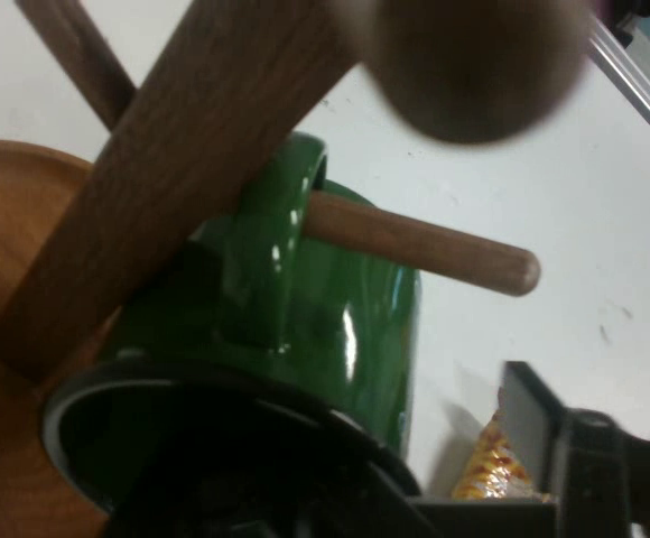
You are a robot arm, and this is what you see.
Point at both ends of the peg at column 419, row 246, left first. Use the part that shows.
column 308, row 212 and column 538, row 281
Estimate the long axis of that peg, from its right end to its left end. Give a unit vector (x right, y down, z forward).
x=-0.93, y=-0.30, z=0.19
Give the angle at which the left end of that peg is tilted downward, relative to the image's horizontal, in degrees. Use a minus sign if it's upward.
-17
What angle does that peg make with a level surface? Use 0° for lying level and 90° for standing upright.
36 degrees
